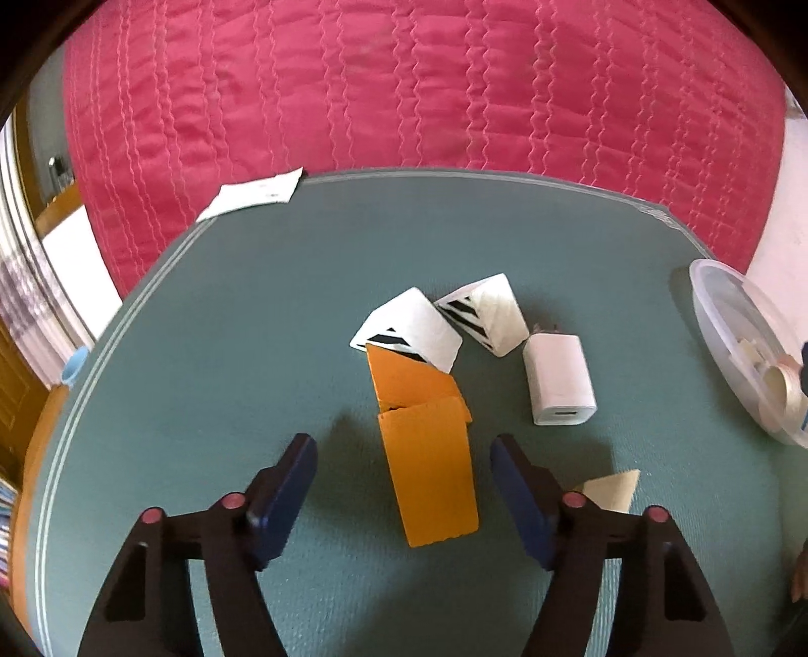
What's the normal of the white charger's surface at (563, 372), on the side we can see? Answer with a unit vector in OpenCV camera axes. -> [-0.08, -0.64, -0.77]
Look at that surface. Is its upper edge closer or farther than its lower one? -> farther
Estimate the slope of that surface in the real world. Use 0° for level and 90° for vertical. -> 6°
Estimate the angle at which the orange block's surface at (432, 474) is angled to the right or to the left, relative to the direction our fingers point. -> 3° to the right
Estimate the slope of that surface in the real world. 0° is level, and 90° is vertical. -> 40°
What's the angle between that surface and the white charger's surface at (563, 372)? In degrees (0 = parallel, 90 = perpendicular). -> 36°
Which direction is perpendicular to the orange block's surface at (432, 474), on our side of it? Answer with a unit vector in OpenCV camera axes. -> [0.05, -0.08, -1.00]
